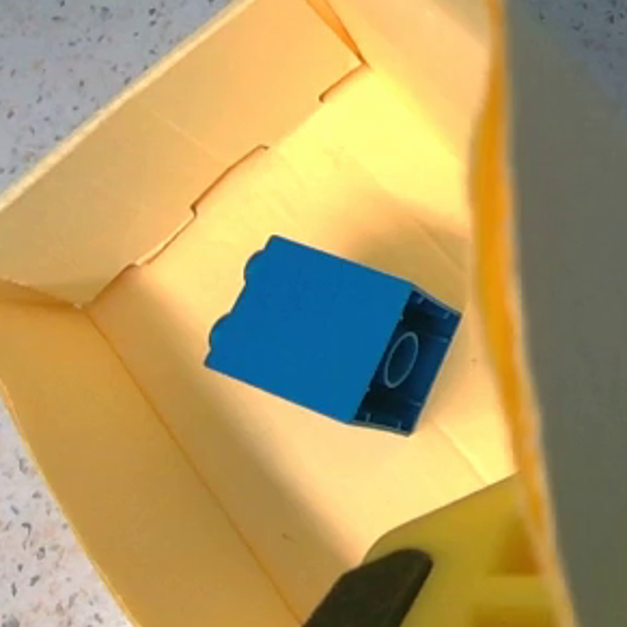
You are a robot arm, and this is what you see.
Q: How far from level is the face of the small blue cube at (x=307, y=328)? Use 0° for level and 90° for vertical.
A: 5°
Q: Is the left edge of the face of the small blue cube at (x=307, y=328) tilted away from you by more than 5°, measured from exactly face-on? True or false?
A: True
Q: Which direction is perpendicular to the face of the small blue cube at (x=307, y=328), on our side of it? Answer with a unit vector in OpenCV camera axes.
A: [-0.44, -0.16, -0.88]
